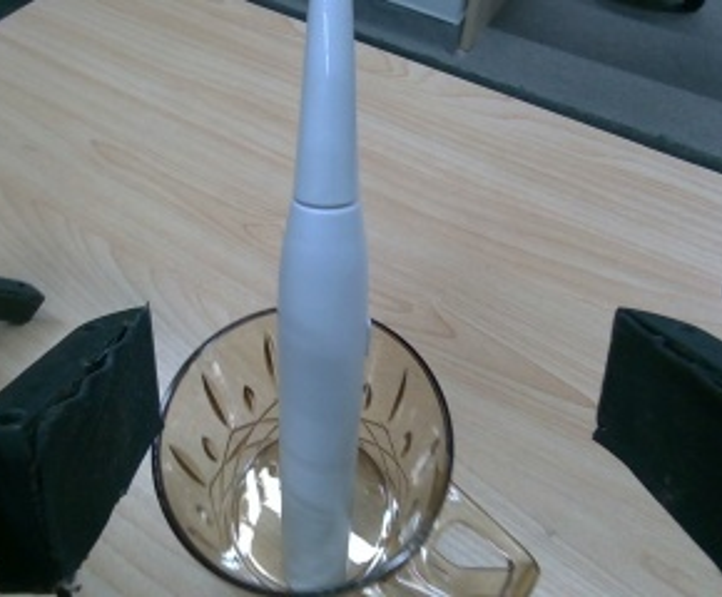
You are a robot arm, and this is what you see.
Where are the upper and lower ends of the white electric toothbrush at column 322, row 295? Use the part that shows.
column 330, row 0 and column 314, row 588

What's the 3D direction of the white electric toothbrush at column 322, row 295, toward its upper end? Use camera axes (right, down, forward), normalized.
x=0.06, y=-0.88, z=-0.46

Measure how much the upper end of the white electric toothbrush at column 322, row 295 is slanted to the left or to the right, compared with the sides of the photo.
2° to the right

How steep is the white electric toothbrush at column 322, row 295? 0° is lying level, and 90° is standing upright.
60°

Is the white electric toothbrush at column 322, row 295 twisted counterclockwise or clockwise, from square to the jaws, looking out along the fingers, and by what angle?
1° clockwise

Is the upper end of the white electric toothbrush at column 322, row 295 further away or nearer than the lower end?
Nearer

